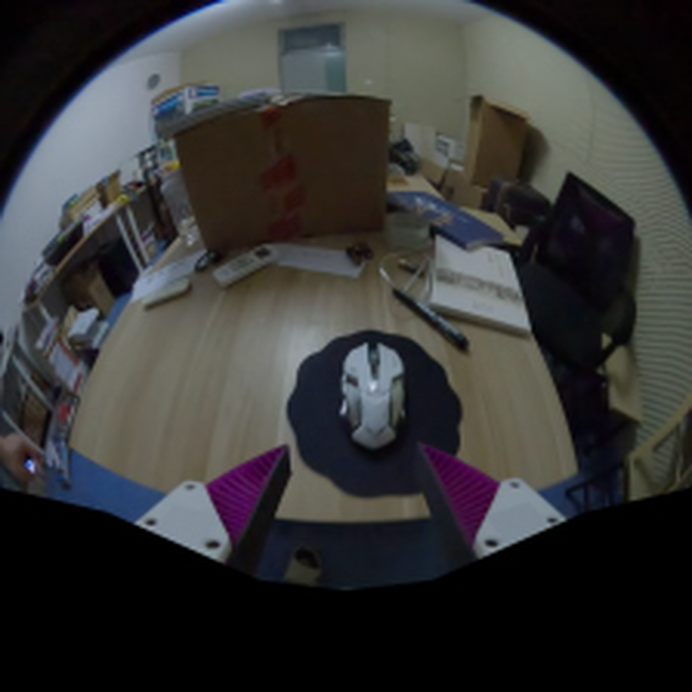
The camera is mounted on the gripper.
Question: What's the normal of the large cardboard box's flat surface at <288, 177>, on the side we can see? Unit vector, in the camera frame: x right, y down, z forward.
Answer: (0.12, 0.78, -0.62)

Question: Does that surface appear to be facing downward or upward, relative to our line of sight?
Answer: Downward.

